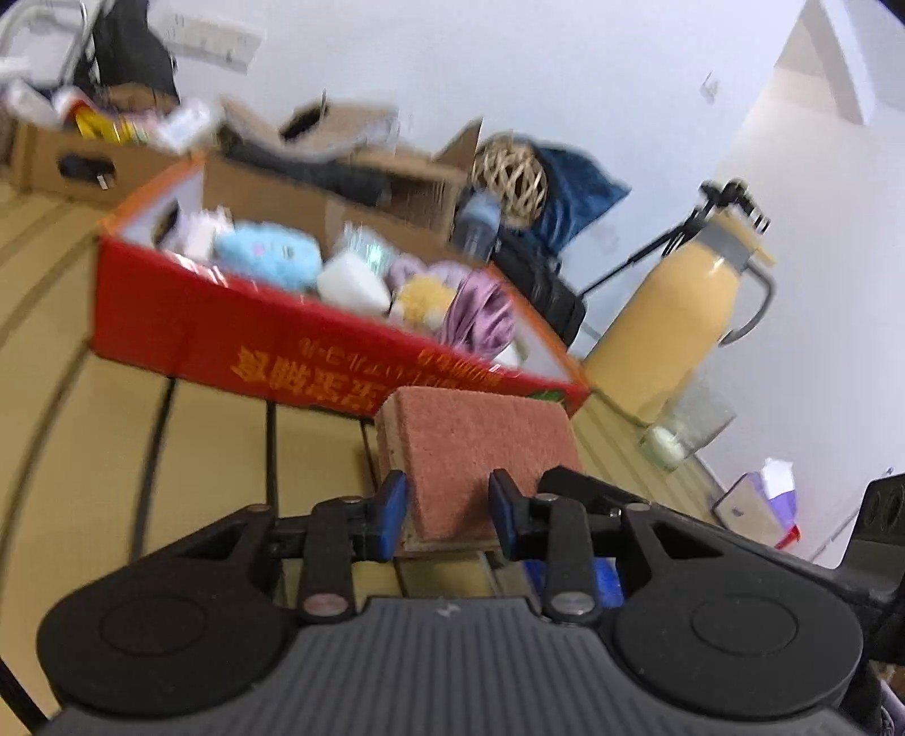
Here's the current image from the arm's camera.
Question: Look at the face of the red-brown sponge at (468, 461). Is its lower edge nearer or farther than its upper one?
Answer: nearer

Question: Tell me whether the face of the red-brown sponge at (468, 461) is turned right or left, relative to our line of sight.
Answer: right

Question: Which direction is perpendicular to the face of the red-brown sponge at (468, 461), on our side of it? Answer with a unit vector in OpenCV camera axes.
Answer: [0.49, -0.51, -0.70]

